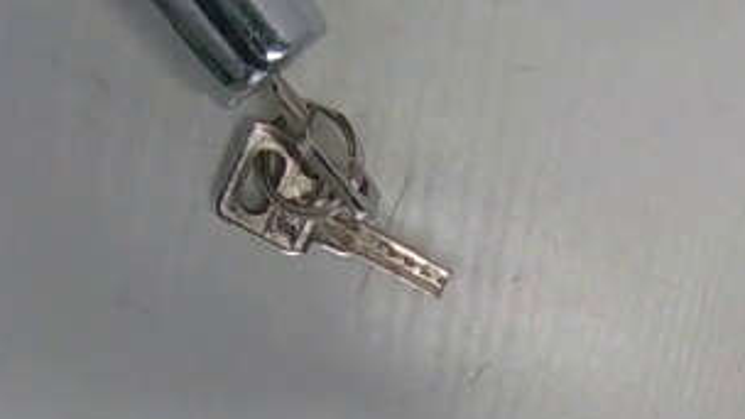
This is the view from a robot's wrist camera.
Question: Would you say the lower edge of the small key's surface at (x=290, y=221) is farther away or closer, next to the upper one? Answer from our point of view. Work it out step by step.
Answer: Normal (right, down, forward): [0.14, 0.23, -0.96]
Result: Farther away.

